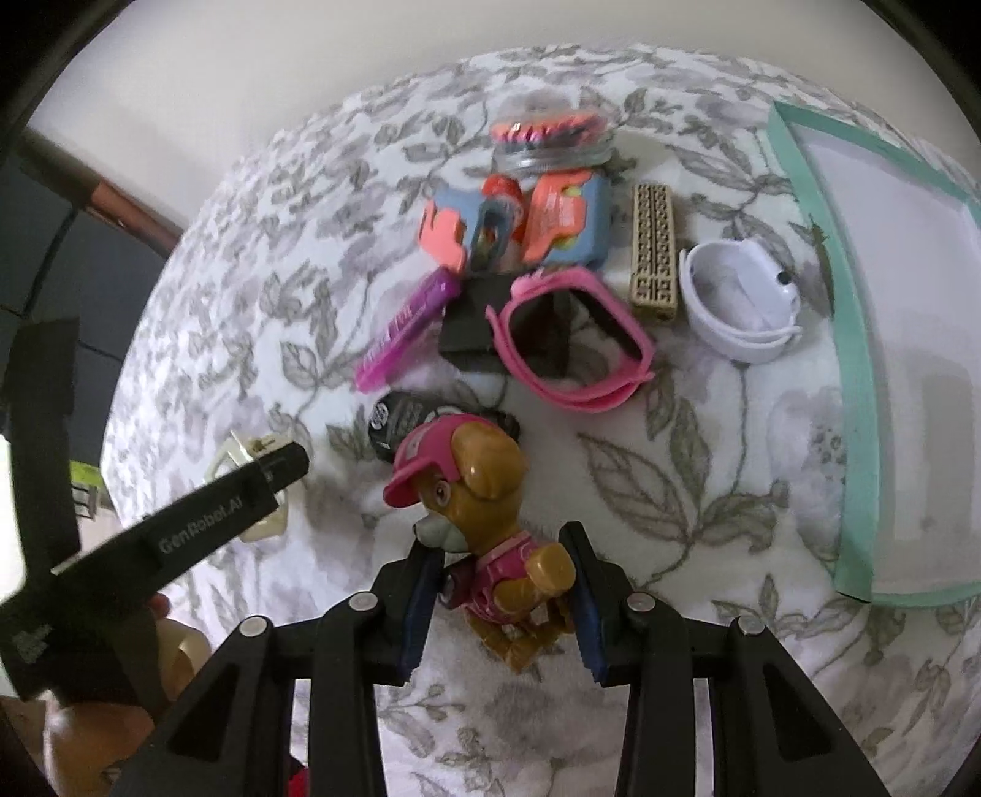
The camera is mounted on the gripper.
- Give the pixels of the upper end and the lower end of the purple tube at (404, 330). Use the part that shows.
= (451, 271) and (361, 392)
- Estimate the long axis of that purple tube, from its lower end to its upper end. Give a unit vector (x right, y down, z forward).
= x=0.63, y=-0.57, z=-0.53
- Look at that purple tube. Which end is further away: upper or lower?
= Lower
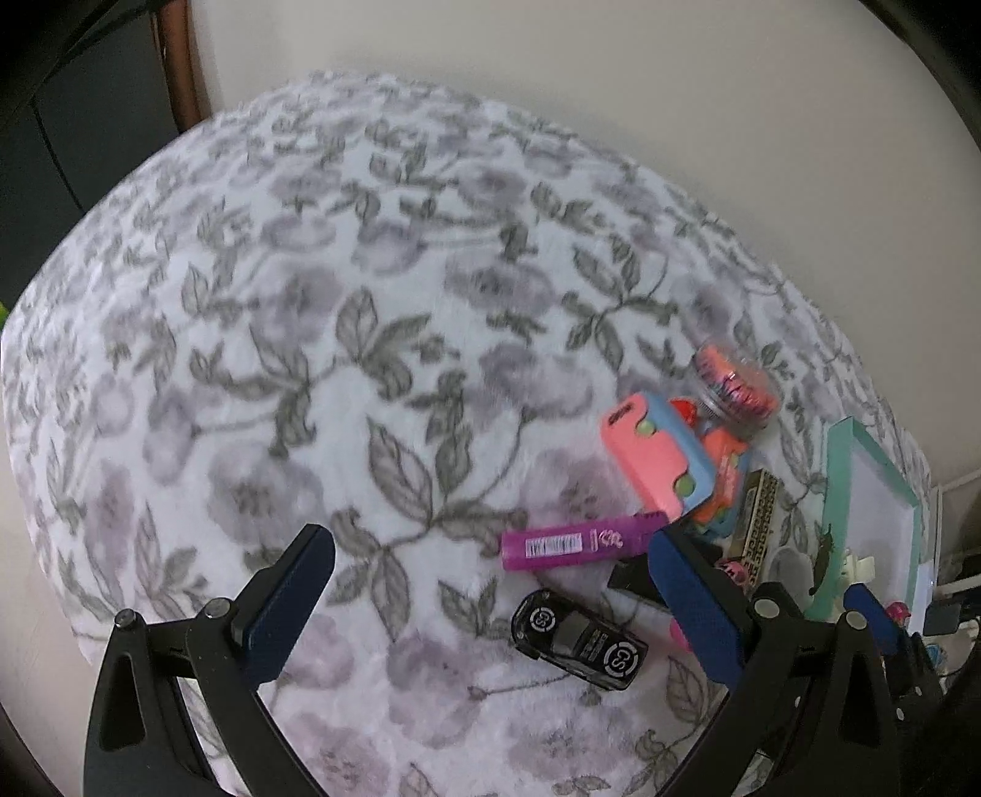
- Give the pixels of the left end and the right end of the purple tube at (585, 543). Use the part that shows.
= (501, 555) and (668, 527)
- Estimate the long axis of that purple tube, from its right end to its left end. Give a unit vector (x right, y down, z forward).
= x=-0.96, y=0.20, z=0.19
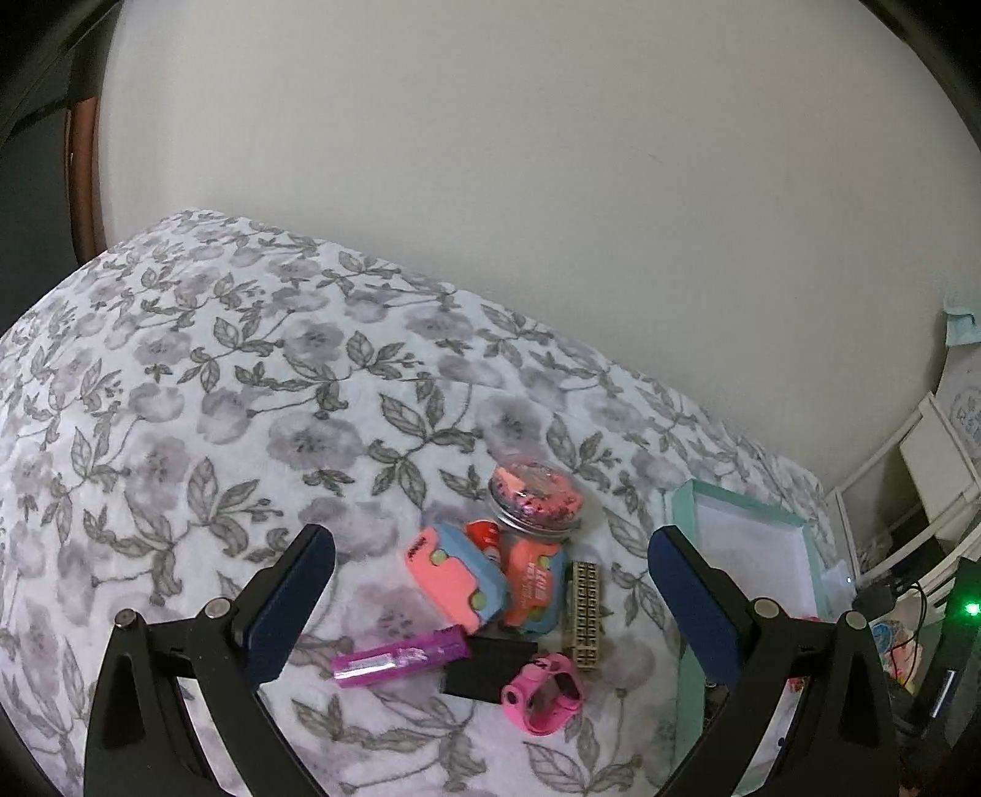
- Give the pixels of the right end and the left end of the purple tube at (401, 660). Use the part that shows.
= (467, 638) and (334, 677)
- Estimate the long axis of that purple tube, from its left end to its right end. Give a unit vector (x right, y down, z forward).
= x=0.92, y=-0.35, z=0.16
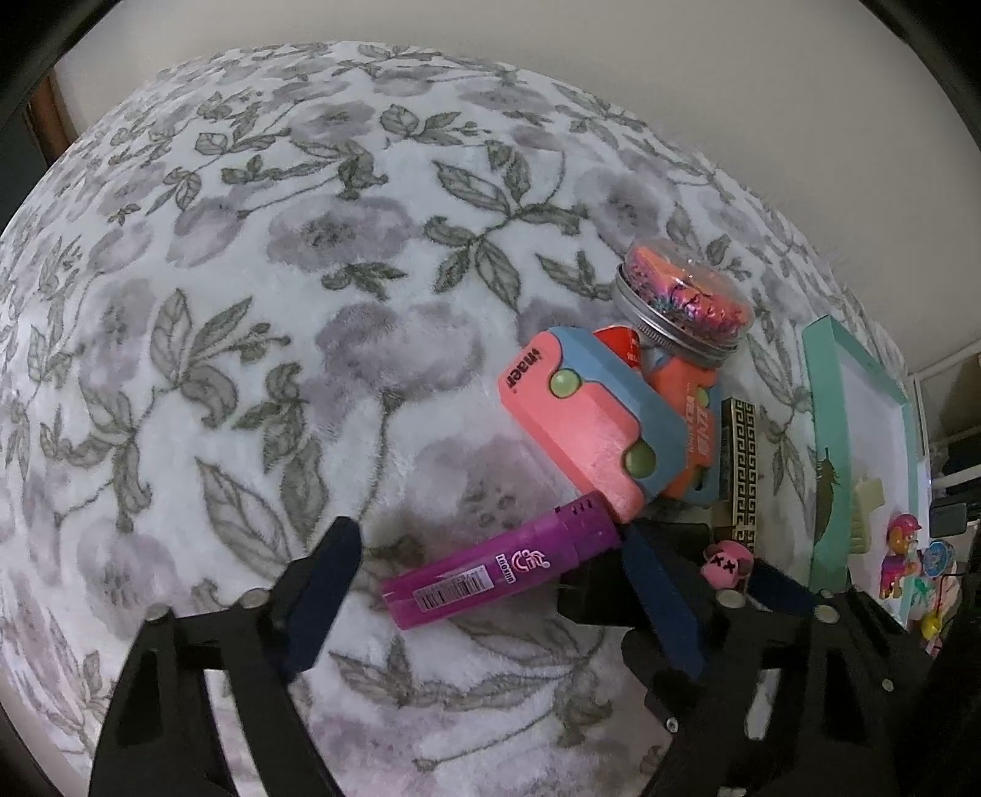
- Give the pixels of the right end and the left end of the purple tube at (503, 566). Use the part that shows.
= (614, 512) and (387, 611)
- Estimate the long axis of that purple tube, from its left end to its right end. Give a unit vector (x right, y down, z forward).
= x=0.90, y=-0.44, z=0.00
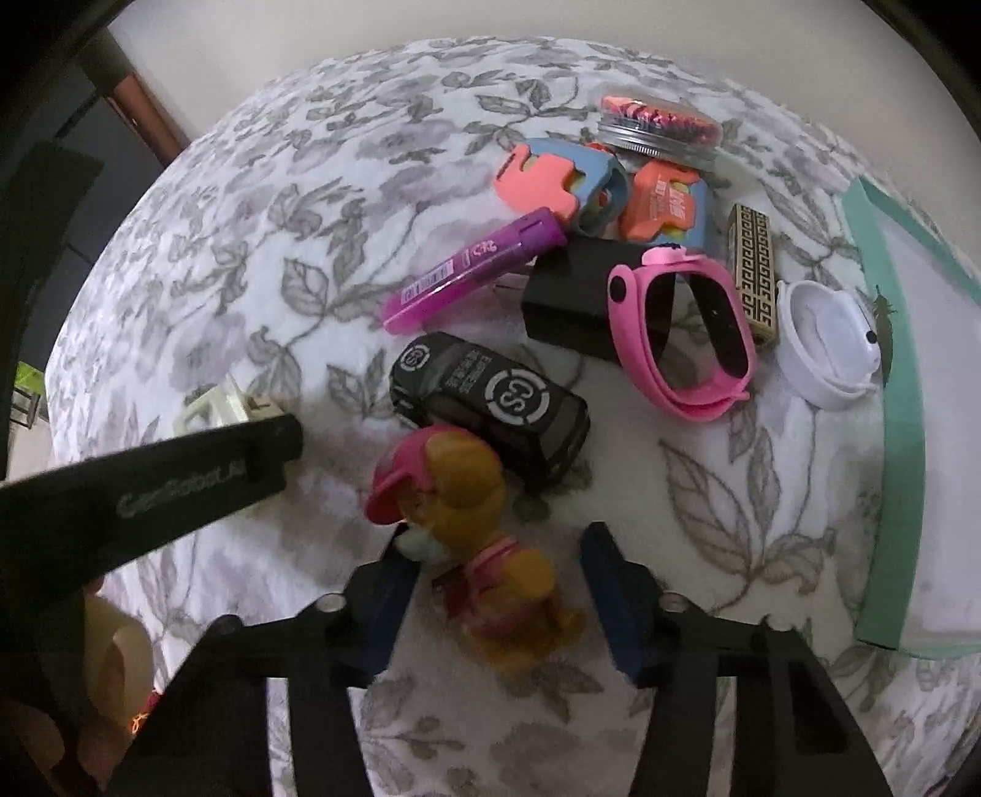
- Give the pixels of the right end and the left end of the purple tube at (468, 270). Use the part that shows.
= (558, 222) and (382, 325)
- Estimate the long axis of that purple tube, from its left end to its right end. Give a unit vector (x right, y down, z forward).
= x=0.83, y=-0.36, z=-0.43
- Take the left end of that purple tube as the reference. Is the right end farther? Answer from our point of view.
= No
